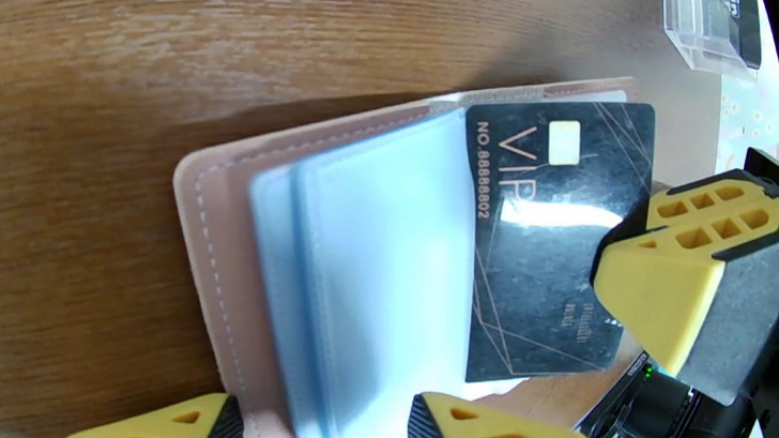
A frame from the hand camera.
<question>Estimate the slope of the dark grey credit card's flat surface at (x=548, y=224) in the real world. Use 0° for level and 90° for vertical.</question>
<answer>47°.</answer>
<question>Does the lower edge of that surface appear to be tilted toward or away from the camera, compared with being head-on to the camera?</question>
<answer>Away.</answer>
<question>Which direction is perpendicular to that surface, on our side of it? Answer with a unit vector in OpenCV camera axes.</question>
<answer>x=-0.15, y=0.34, z=-0.93</answer>
